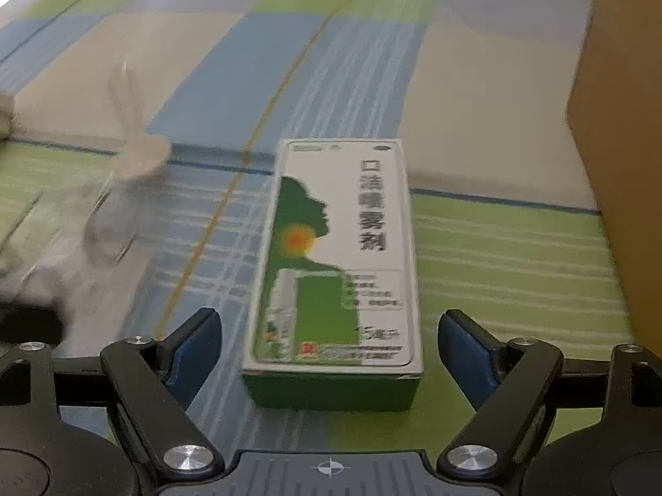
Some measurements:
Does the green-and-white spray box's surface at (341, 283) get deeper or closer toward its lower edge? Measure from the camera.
closer
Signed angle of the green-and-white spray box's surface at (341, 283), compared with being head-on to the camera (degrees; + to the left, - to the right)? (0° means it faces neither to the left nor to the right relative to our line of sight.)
3
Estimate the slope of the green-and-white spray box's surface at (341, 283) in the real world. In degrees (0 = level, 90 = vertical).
2 degrees
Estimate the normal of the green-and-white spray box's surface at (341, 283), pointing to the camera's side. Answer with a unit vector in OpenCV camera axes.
[-0.06, -0.58, -0.81]
